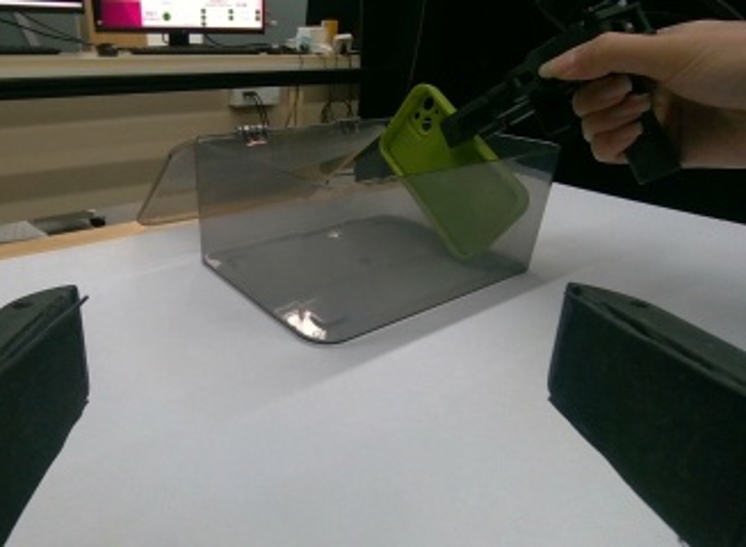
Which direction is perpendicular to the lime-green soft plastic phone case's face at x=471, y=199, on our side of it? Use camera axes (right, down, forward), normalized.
(0.70, 0.36, -0.62)
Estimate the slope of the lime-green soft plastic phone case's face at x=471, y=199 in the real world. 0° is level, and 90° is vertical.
90°
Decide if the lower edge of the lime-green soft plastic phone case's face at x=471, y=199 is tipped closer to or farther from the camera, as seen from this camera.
farther from the camera
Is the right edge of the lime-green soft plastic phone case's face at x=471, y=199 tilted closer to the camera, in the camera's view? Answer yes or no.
no
